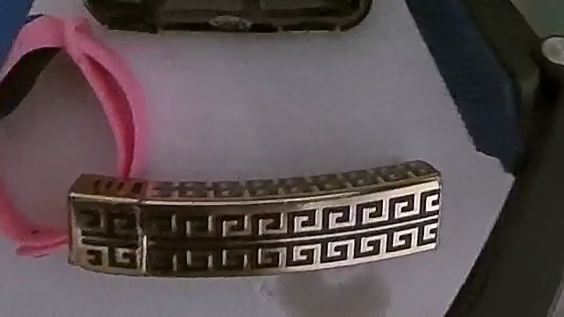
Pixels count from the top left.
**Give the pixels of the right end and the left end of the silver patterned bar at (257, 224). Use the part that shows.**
(443, 194) and (69, 221)

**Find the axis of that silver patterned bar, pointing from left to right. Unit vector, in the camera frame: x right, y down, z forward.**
[0.99, -0.07, 0.15]

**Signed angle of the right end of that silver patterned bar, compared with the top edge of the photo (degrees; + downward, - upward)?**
-4

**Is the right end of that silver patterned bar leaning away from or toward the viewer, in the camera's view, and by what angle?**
6° away

